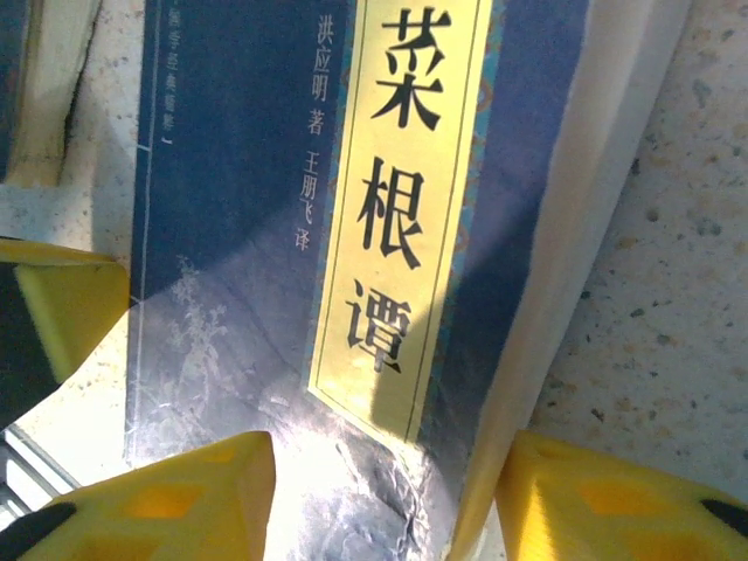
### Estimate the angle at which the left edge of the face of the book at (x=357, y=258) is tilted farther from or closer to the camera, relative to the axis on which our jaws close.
37° farther

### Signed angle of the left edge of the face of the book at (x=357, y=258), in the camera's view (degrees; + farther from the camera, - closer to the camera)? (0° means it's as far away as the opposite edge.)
40

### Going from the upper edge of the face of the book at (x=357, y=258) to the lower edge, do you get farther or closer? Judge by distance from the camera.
farther

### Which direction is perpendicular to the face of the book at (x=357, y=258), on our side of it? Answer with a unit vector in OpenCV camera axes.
x=-0.61, y=0.15, z=-0.78

